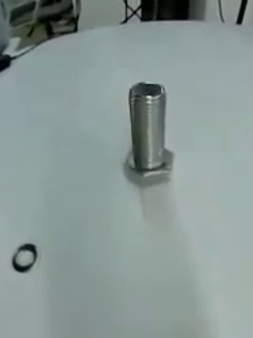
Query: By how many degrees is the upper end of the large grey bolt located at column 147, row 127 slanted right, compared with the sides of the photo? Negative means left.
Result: -2
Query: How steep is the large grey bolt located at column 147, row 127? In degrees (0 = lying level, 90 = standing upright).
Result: 89°
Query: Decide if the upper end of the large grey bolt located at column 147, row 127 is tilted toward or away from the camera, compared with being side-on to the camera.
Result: toward the camera
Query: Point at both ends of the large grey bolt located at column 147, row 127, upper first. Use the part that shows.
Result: column 146, row 82 and column 149, row 172
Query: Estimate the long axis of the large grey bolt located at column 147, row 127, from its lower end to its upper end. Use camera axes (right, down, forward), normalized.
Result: x=-0.10, y=-0.69, z=-0.72
